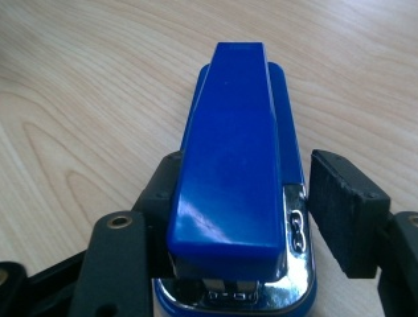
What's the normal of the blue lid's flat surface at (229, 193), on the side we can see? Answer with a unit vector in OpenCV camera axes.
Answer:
(-0.09, -0.62, -0.78)
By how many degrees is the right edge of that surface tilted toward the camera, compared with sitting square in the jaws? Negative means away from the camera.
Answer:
2
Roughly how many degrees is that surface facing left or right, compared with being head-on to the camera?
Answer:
Left by 2°.
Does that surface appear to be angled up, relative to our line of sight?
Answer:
Yes.
